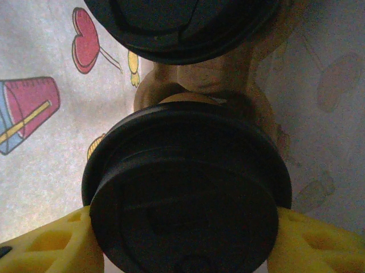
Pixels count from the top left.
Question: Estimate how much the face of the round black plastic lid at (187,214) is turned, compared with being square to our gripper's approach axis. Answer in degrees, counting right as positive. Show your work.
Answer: Normal (right, down, forward): x=-0.05, y=0.40, z=-0.91
Fingers: x=0.01, y=-0.43, z=0.90
Result: -2

